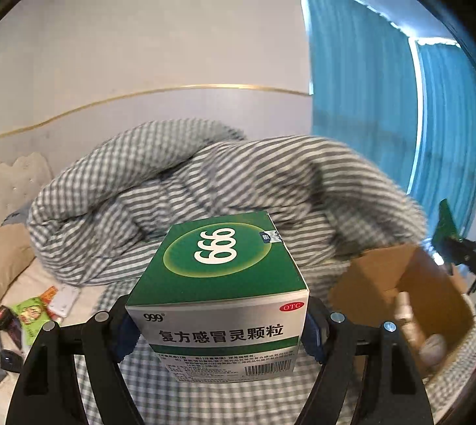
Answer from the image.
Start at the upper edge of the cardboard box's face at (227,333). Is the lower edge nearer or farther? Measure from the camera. Farther
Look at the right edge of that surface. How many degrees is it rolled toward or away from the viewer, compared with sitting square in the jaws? Toward by 4°
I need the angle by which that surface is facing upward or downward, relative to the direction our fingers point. Down by 6°
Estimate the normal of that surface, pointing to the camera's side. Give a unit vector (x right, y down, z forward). [0.03, 0.30, -0.95]
